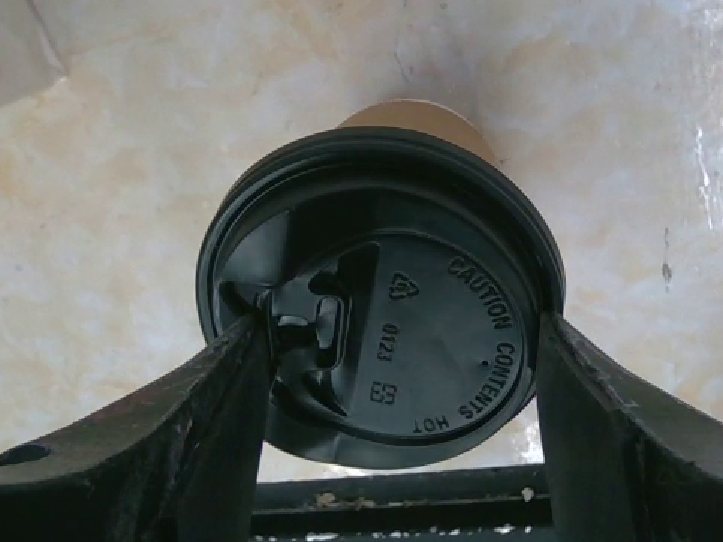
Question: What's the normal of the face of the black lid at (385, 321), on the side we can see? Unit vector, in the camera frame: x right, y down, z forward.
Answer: (-0.15, 0.38, -0.91)

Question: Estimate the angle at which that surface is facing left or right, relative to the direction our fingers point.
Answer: Left by 4 degrees.

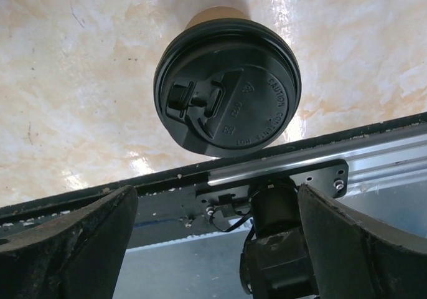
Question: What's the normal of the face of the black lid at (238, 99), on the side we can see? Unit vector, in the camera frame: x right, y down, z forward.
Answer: (0.05, 0.68, -0.73)

